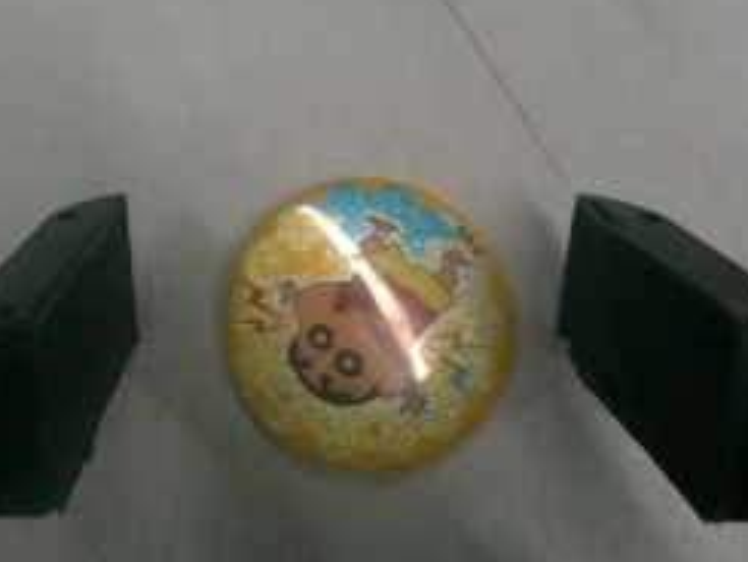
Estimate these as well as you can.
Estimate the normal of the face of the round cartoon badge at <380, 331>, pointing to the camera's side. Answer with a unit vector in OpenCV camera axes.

[0.14, -0.08, -0.99]

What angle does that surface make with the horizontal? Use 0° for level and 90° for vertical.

1°

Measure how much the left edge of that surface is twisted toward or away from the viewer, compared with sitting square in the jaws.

0°

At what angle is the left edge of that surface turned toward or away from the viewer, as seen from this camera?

toward the viewer by 8°

